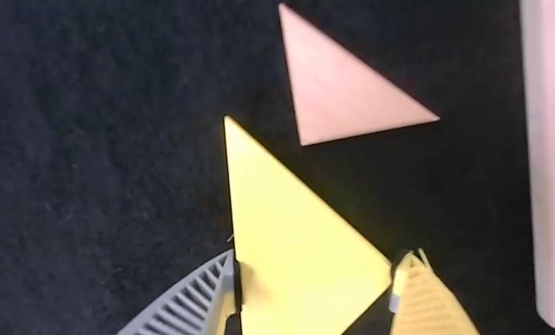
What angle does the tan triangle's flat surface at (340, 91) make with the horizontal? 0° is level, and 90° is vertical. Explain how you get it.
Normal (right, down, forward): [-0.04, 0.19, -0.98]
Up: [-0.05, 0.21, -0.98]
Result: 2 degrees.
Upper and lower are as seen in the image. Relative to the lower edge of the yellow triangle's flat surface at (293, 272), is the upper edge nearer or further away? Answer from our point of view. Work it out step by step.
Normal (right, down, forward): [-0.08, 0.21, -0.98]
Result: Nearer.
